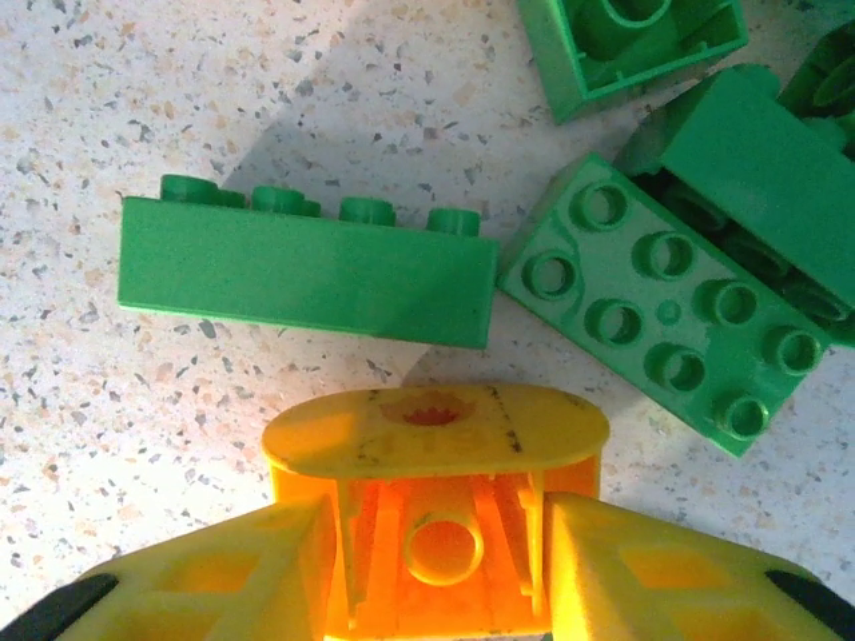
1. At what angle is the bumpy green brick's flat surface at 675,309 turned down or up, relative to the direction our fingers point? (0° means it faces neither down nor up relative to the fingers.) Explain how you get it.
Normal (right, down, forward): x=-0.01, y=0.15, z=-0.99
Fingers: x=0.01, y=-0.43, z=0.90
Result: Up by 17°.
